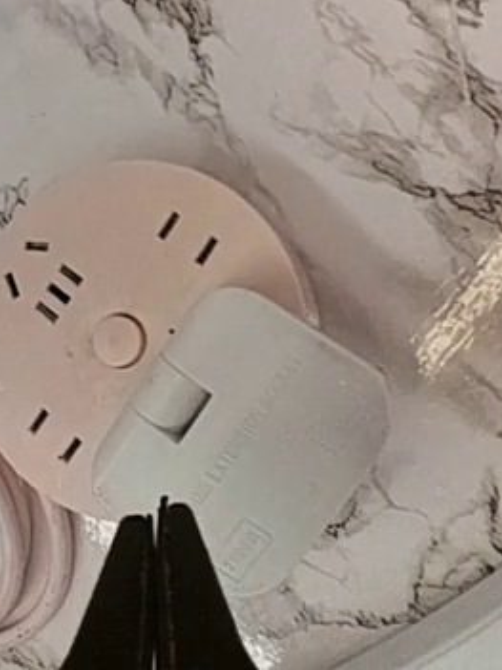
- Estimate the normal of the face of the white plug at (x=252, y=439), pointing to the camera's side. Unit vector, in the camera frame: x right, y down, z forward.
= x=-0.20, y=-0.03, z=-0.98
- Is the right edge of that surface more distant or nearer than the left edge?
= nearer
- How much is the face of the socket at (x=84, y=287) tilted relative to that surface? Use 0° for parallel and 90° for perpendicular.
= 0 deg
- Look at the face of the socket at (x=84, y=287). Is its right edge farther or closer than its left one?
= closer
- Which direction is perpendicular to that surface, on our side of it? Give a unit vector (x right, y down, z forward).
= x=-0.20, y=-0.03, z=-0.98
